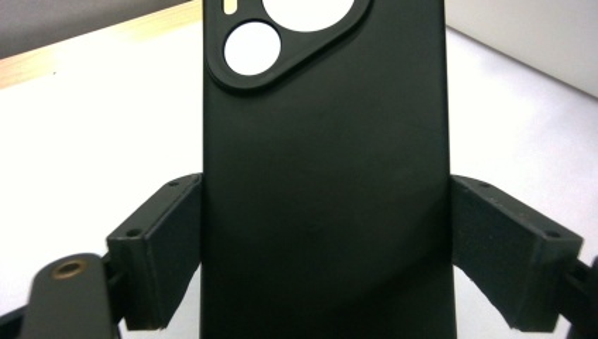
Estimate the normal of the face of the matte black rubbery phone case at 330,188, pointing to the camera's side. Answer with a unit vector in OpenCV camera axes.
(-0.07, 0.00, -1.00)
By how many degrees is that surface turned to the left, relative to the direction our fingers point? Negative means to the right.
4
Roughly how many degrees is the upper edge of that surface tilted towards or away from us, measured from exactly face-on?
3 deg towards us
